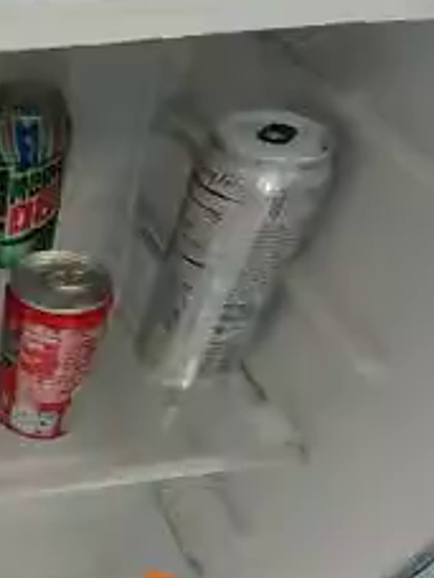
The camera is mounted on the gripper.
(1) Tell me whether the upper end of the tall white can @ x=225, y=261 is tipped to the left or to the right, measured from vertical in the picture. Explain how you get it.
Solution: Ends: upper x=285, y=109; lower x=174, y=390
Result: to the right
